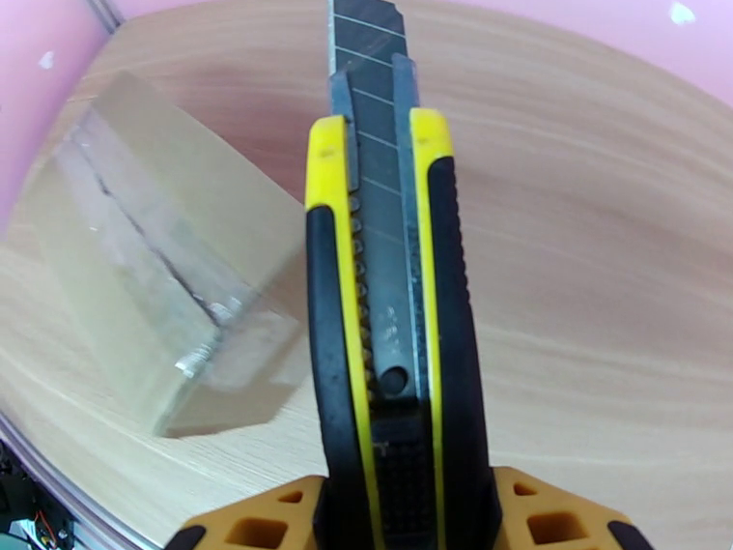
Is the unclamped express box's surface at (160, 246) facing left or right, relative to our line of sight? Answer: Left
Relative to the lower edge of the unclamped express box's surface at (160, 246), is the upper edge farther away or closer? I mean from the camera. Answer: Farther away
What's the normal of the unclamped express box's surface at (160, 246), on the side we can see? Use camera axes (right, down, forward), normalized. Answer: (-0.11, -0.30, -0.95)
